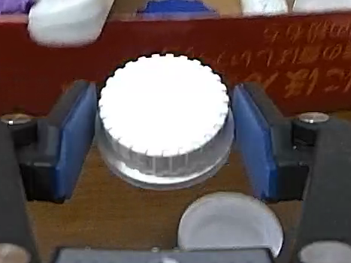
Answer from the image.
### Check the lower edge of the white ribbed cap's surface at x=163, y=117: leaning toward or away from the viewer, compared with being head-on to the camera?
toward

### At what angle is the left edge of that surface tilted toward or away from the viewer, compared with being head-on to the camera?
4° away

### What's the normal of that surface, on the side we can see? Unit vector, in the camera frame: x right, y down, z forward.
[-0.05, -0.58, -0.82]

